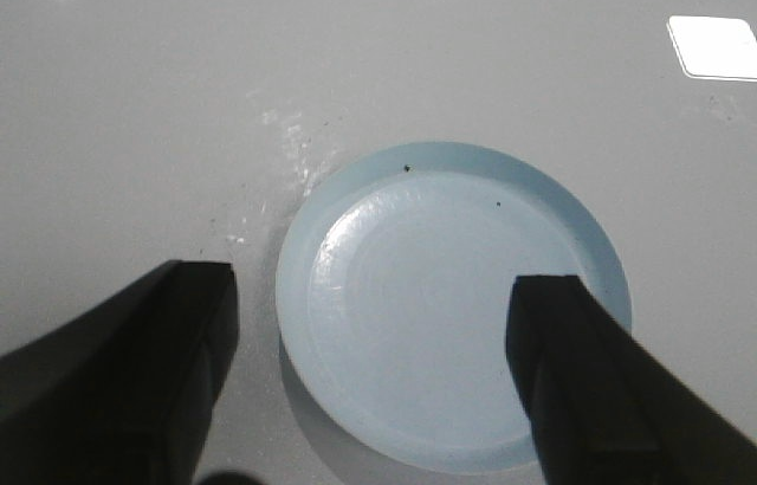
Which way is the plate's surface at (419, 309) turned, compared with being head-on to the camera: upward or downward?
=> upward
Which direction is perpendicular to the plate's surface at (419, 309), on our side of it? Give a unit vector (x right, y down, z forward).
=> [0.06, -0.48, -0.88]
